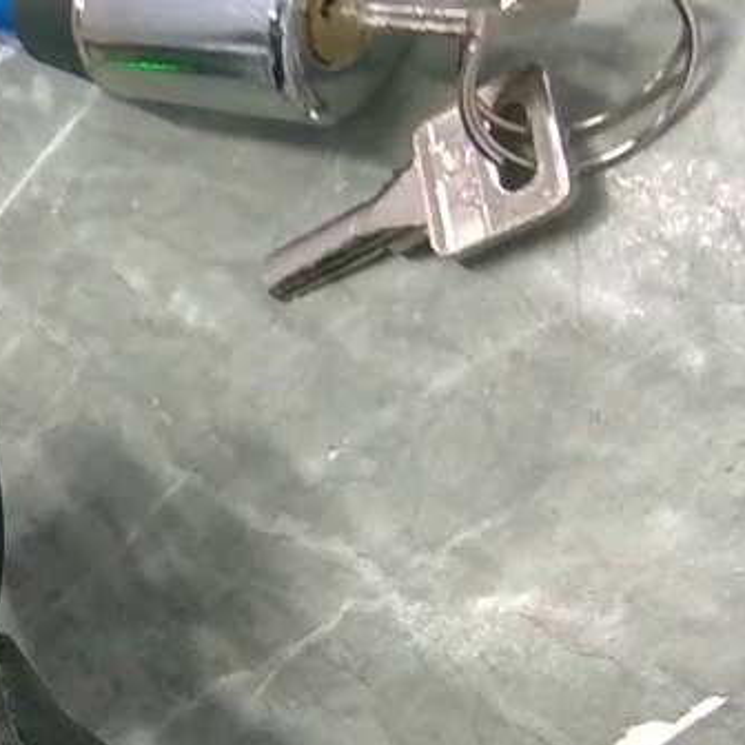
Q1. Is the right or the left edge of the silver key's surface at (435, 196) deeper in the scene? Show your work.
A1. Normal (right, down, forward): x=-0.57, y=-0.13, z=-0.81
Result: The left edge

